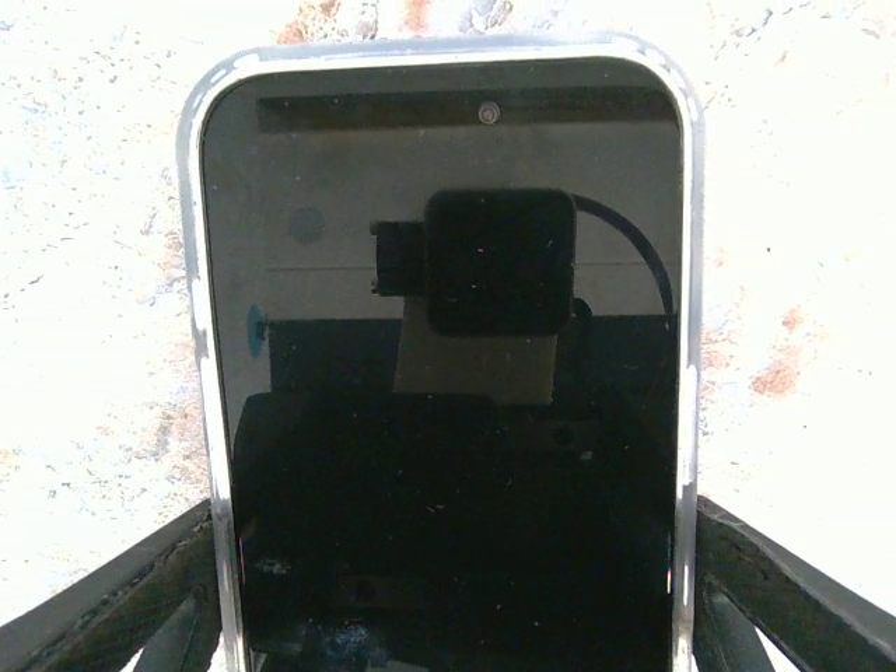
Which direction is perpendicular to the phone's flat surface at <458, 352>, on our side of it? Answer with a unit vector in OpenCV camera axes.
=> (-0.04, 0.12, -0.99)
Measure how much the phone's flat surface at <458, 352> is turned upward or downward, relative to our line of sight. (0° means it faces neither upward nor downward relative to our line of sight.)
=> Downward by 8°.
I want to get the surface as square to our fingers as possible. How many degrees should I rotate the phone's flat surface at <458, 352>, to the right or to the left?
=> Turn it to the right by 2°.
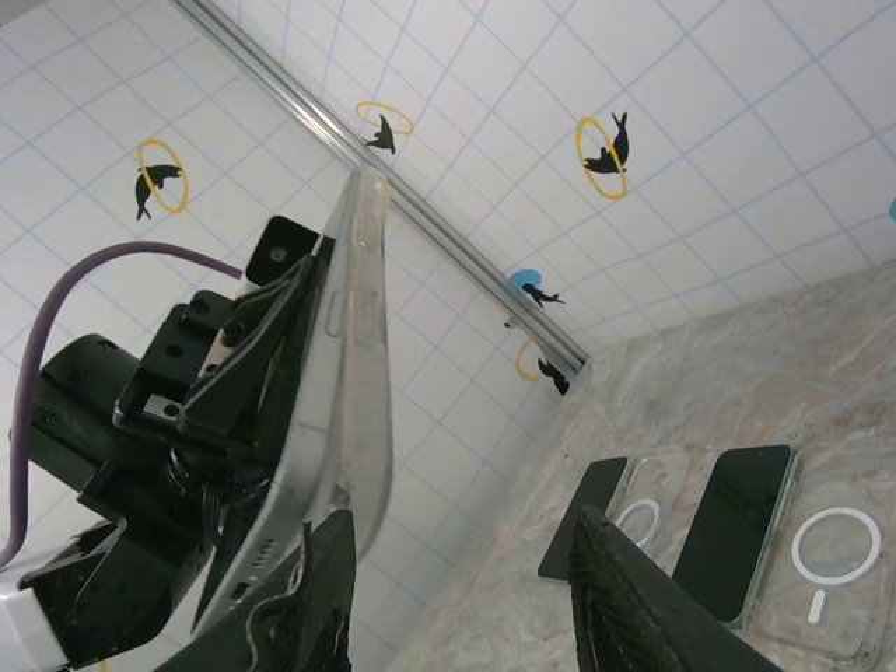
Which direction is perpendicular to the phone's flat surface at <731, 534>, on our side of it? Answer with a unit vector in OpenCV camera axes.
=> (-0.75, -0.65, -0.14)
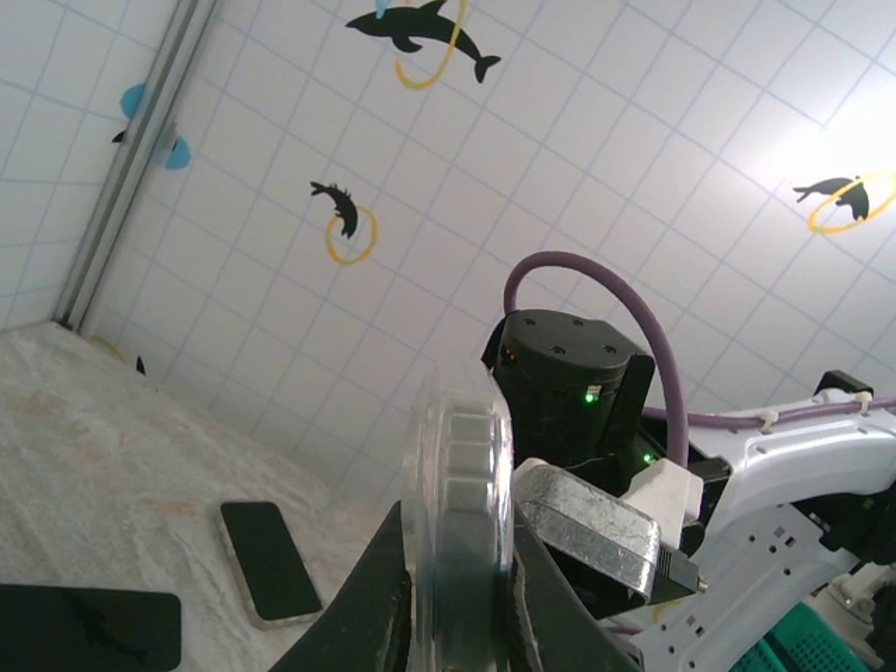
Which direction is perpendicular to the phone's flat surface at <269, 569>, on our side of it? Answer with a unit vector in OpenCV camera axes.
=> (0.51, -0.82, -0.26)
